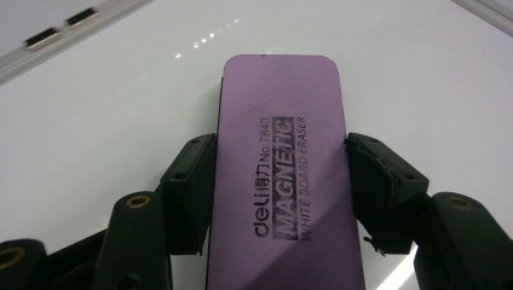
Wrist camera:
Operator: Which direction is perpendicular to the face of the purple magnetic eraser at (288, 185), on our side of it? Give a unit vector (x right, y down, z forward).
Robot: (0.00, -0.40, -0.92)
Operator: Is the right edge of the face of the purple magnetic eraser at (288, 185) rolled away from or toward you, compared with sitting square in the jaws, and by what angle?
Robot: 0 degrees.
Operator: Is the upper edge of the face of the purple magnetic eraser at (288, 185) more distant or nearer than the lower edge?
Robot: More distant.
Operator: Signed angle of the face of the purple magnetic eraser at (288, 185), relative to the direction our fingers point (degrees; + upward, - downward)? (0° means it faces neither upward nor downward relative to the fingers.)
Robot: 42
